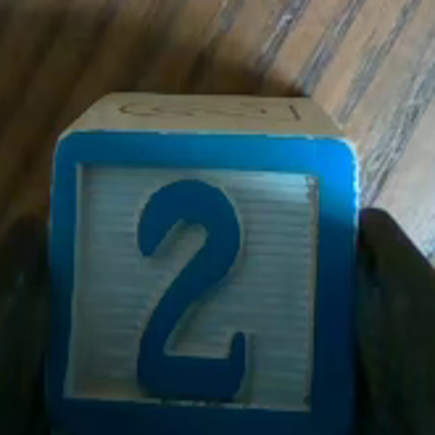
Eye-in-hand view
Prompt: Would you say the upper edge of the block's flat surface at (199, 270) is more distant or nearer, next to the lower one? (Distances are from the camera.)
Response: nearer

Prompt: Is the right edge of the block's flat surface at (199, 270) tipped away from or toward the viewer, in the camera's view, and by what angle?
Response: 2 degrees toward the viewer

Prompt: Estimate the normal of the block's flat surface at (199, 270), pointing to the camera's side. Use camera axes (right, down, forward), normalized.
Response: x=-0.02, y=0.23, z=-0.97

